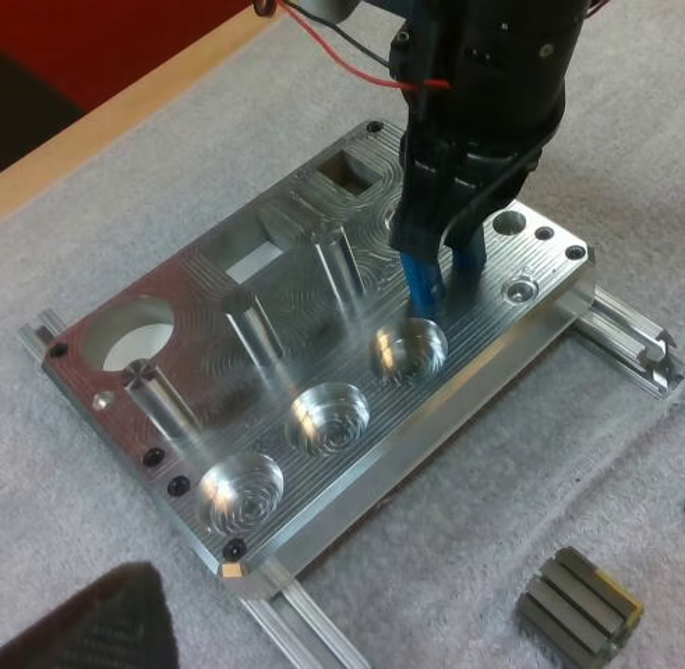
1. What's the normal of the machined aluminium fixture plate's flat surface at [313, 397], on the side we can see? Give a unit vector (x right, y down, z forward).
x=-0.23, y=-0.56, z=-0.80
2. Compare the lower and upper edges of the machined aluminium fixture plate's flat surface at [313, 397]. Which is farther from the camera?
the upper edge
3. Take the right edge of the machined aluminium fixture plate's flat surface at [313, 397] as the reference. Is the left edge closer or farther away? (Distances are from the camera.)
farther away
